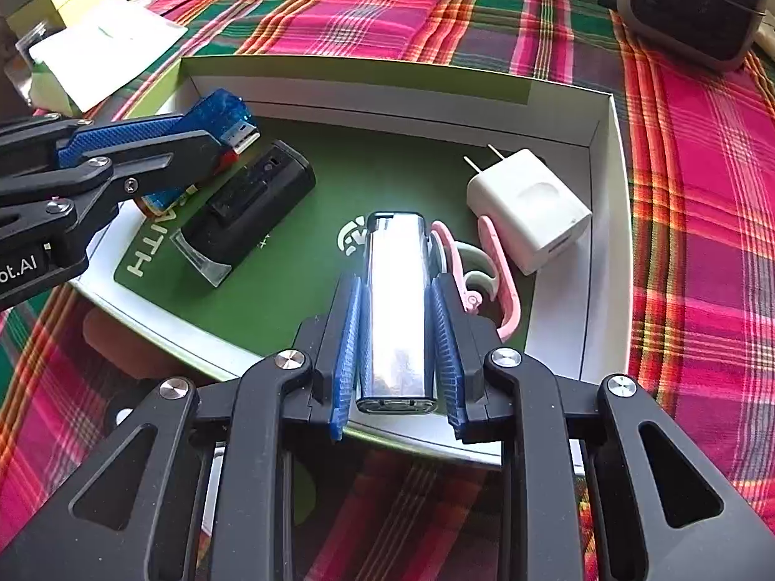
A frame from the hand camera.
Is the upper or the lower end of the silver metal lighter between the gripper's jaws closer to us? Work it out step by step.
Ends: lower (396, 413); upper (396, 212)
Axis, upper to lower (right, down, forward): [-0.01, 0.89, -0.46]
Result: Lower

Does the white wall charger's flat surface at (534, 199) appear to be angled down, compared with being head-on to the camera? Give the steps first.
Normal (right, down, forward): [-0.14, -0.36, -0.92]
Result: No

